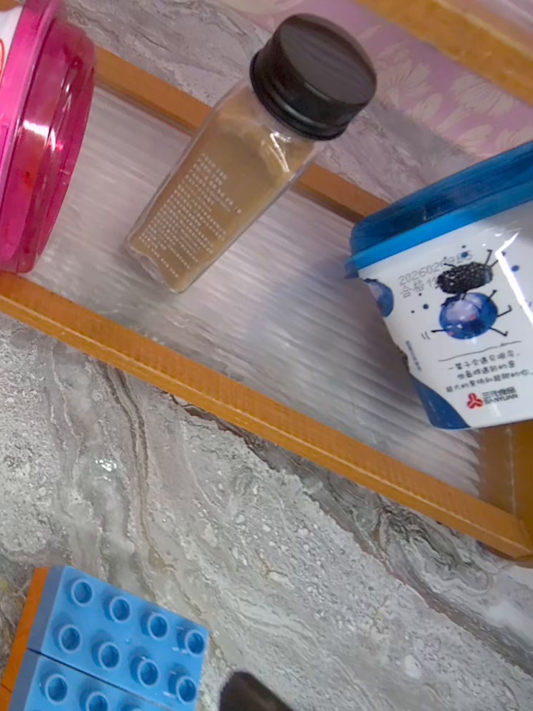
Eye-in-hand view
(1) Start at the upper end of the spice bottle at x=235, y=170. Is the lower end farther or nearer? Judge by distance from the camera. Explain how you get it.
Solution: Ends: lower x=150, y=273; upper x=349, y=35
Axis, upper to lower (right, down, forward): (-0.66, 0.45, 0.61)
Result: Farther
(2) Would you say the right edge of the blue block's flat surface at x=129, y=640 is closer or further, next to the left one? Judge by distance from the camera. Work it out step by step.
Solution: Normal (right, down, forward): (0.63, -0.42, -0.65)
Result: Further
